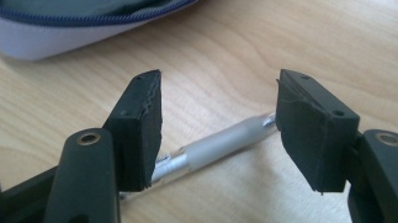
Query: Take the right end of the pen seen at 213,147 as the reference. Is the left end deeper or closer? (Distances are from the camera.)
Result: Closer.
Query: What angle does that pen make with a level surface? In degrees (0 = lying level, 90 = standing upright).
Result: 6°.
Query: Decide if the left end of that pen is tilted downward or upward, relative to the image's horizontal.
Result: Downward.
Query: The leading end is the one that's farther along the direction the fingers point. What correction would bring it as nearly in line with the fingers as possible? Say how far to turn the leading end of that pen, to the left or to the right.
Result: Turn it 69° to the left.
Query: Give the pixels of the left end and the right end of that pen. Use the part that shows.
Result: 148,176 and 276,119
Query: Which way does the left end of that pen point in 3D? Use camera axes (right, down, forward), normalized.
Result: (-0.90, 0.36, -0.24)
